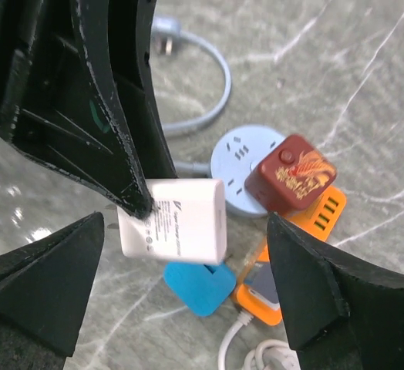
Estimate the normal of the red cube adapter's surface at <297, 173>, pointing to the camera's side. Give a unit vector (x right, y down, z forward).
(0.10, -0.29, -0.95)
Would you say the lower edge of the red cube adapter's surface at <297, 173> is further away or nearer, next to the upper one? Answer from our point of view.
nearer
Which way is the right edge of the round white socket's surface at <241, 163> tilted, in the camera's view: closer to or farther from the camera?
farther
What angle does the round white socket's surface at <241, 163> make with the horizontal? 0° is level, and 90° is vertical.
1 degree
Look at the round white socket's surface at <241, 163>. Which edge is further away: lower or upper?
upper
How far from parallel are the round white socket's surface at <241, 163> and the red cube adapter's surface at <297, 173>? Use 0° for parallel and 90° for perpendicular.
1 degree
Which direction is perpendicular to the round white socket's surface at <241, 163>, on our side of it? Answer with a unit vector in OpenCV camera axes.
(0.08, -0.28, -0.96)
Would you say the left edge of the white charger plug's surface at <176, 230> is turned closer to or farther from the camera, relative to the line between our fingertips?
farther
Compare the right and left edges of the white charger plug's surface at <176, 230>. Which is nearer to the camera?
right
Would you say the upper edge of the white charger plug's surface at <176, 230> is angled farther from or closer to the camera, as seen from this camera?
closer
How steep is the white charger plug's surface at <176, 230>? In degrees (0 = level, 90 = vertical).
36 degrees
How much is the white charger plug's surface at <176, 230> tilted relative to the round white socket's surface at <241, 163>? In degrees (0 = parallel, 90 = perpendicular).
36 degrees
